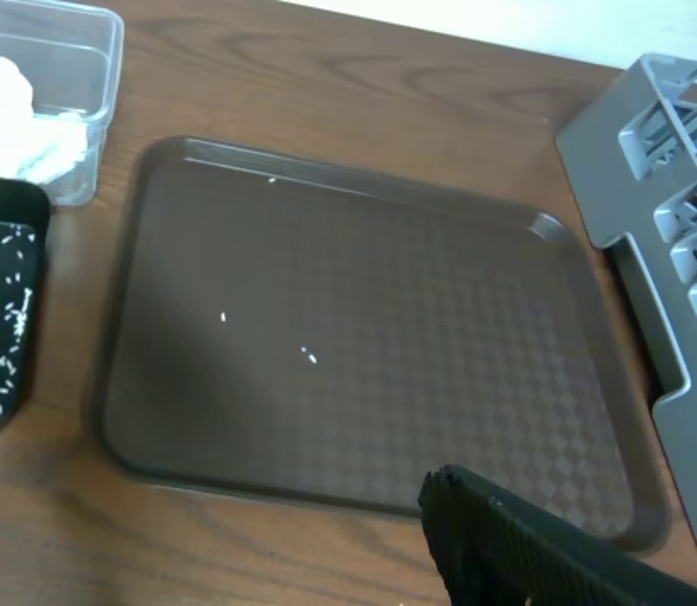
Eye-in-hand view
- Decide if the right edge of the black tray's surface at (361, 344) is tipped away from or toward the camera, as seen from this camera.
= away from the camera
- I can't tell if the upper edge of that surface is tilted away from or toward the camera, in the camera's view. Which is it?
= away from the camera
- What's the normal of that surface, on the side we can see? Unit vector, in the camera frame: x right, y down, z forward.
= [0.39, -0.49, -0.78]
